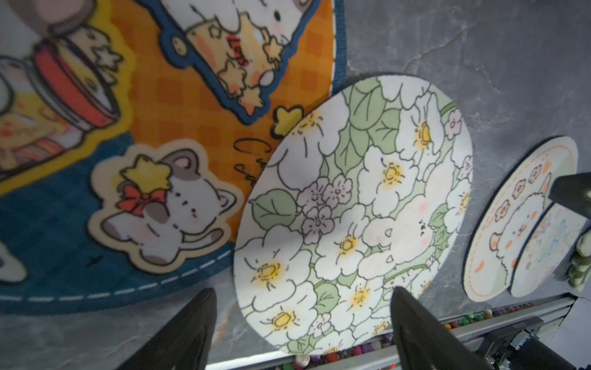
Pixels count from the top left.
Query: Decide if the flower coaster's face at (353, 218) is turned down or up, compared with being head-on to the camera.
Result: down
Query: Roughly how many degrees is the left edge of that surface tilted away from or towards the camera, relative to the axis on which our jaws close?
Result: towards by 22°
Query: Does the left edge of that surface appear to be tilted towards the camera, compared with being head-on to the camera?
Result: yep
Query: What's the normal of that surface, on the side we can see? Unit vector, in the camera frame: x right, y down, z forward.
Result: [0.37, 0.34, -0.86]
